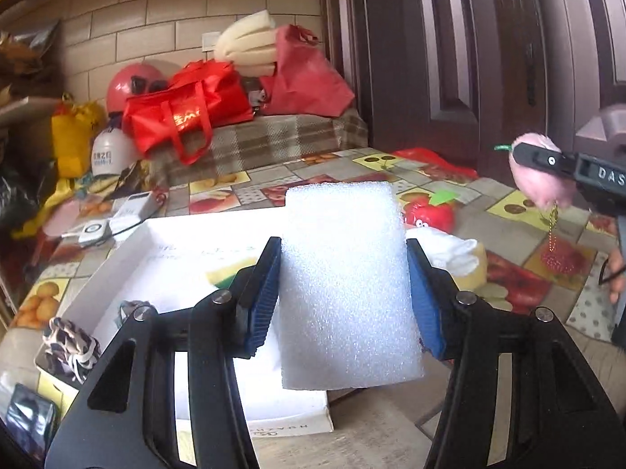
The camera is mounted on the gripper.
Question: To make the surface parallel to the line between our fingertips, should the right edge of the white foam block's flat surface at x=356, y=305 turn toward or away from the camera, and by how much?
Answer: turn it 1° toward the camera

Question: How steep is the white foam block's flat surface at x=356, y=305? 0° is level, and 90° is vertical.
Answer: 40°

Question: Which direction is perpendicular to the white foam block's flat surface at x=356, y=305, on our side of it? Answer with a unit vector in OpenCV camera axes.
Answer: [-0.05, -0.34, -0.94]

